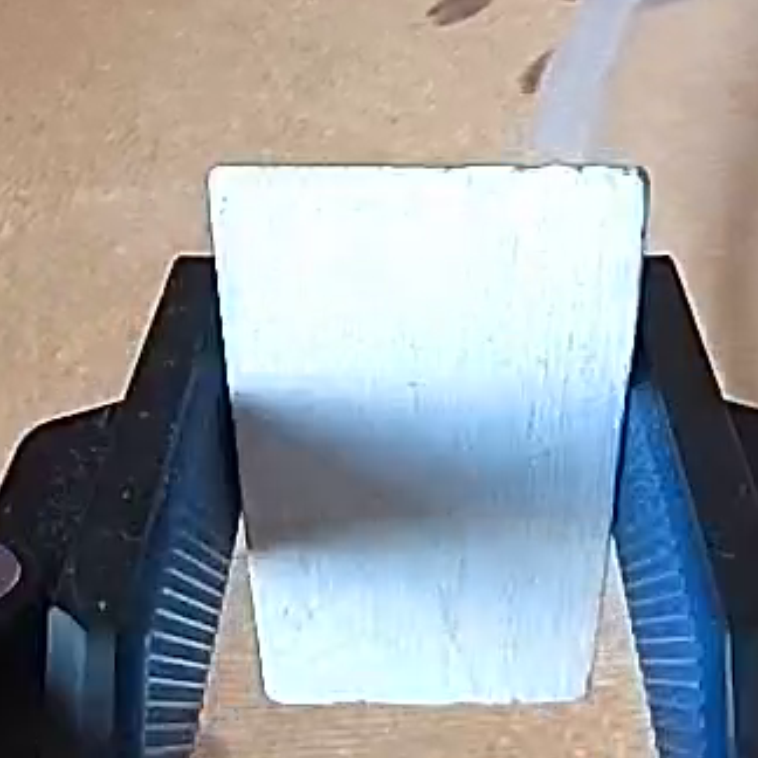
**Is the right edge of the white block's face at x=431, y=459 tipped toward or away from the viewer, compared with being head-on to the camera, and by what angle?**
toward by 1°

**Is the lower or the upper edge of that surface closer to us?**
upper

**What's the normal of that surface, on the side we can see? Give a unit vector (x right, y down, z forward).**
(-0.04, 0.57, -0.82)

